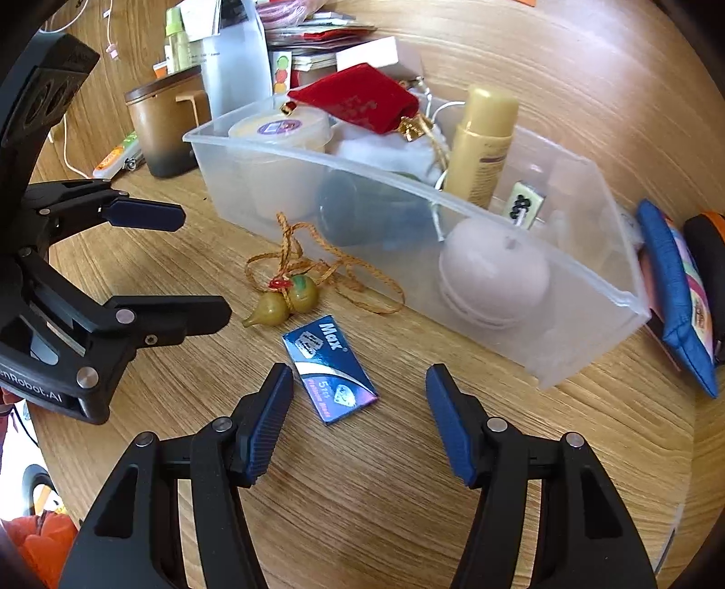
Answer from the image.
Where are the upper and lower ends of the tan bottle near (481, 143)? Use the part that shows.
(495, 87) and (464, 200)
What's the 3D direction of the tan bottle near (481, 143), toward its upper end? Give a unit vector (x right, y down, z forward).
[0.06, -0.63, -0.77]
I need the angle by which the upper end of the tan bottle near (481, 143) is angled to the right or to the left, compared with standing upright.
Left by 1°
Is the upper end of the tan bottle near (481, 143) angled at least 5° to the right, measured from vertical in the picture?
Yes
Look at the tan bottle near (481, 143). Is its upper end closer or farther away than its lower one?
Closer
